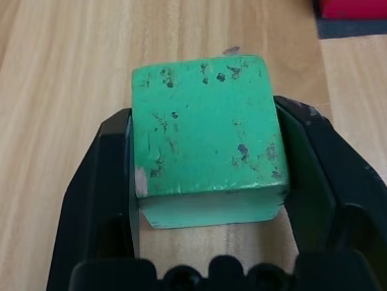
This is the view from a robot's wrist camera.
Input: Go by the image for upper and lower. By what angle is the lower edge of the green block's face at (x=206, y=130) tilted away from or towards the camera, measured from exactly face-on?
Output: 24° towards.
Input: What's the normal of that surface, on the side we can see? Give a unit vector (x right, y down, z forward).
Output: x=-0.04, y=-0.38, z=-0.92
